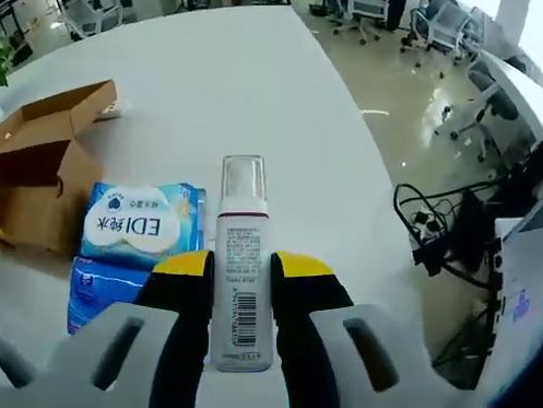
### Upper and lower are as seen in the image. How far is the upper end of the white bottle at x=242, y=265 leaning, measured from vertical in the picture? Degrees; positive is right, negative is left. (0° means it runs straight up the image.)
0

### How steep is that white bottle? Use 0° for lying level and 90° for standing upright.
3 degrees.

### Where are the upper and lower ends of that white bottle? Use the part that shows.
x=241, y=155 and x=241, y=371

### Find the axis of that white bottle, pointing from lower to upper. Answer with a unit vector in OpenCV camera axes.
[-0.07, -0.93, 0.35]

